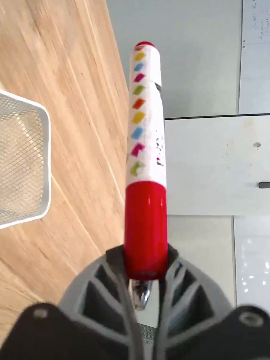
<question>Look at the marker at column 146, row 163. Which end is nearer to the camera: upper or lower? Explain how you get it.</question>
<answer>Ends: upper column 145, row 41; lower column 147, row 281
Axis, lower to upper (right, down, forward): x=0.01, y=-0.84, z=0.54
Result: lower</answer>
